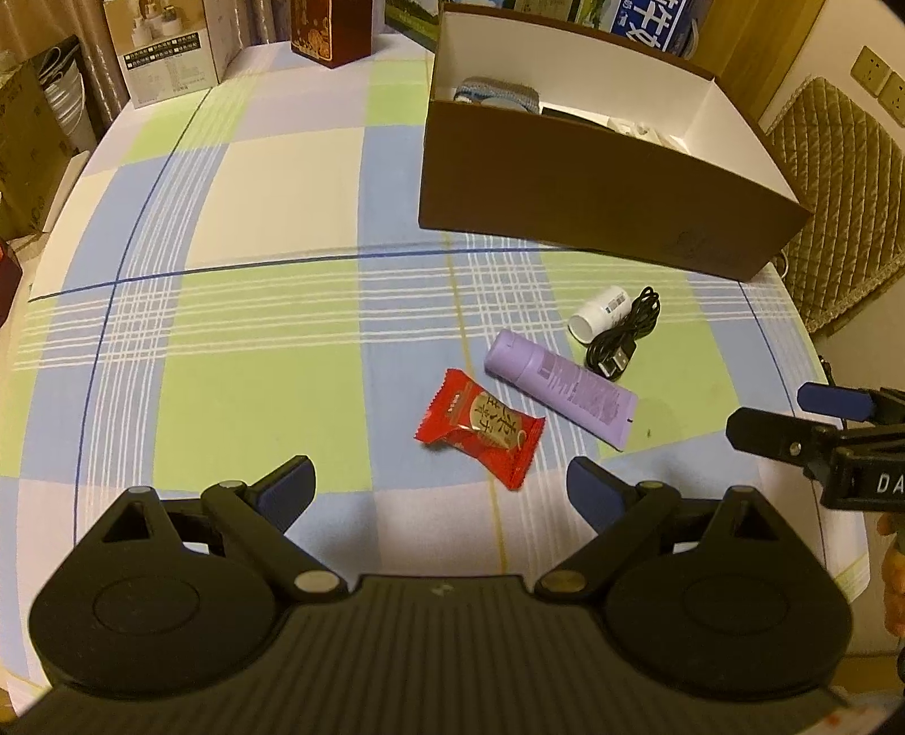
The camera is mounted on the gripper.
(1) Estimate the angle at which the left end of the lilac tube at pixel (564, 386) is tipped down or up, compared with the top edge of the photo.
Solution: 29° up
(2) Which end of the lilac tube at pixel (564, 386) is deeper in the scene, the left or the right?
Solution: the right end
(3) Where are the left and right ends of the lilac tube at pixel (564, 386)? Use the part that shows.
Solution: (490, 346) and (636, 427)
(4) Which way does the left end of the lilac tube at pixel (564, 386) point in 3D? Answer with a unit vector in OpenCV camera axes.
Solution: [-0.88, -0.47, -0.11]
